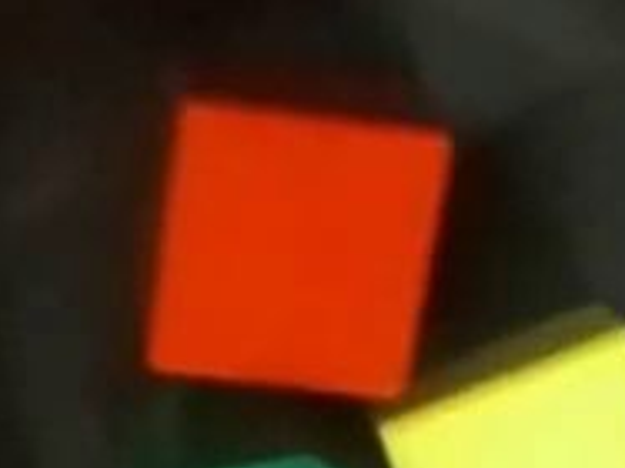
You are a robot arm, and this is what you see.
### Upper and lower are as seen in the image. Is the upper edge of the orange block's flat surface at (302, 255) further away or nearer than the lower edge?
nearer

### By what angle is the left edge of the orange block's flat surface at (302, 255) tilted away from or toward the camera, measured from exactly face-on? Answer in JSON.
{"direction": "toward", "degrees": 7}

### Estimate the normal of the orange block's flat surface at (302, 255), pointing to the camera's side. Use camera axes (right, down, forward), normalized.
[0.12, 0.25, -0.96]

